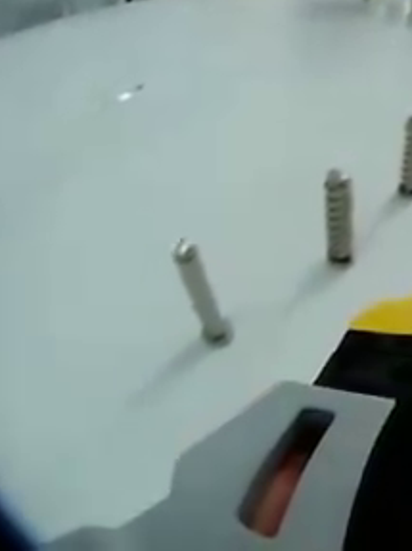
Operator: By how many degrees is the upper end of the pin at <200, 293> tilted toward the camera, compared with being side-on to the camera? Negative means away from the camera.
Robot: 48
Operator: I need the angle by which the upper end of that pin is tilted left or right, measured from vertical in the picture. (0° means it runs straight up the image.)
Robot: Left by 21 degrees
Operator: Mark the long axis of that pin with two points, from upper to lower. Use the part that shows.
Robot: <182, 240> and <222, 345>
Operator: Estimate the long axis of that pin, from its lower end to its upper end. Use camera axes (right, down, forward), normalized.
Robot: [-0.20, -0.67, -0.71]
